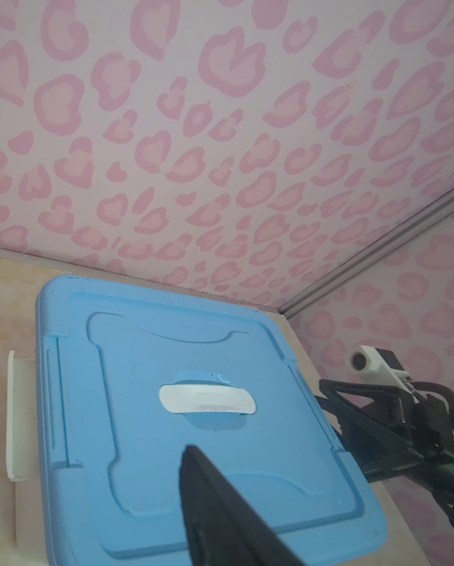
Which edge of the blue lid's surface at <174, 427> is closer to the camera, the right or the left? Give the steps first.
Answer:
Normal (right, down, forward): (0.64, -0.62, -0.45)
Result: the left edge
